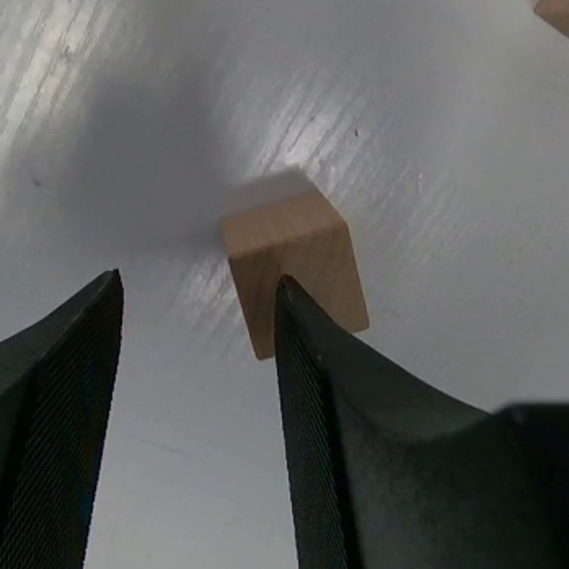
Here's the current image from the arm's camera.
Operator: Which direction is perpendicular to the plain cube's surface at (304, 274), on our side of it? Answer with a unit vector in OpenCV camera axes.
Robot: x=0.08, y=0.43, z=-0.90
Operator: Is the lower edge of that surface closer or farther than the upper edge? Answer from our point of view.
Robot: Farther.
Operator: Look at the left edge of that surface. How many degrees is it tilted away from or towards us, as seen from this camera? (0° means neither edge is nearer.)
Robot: 7 degrees towards us.
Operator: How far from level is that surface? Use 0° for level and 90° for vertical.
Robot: 6 degrees.
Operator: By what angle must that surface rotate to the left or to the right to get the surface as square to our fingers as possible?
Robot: 0 degrees.
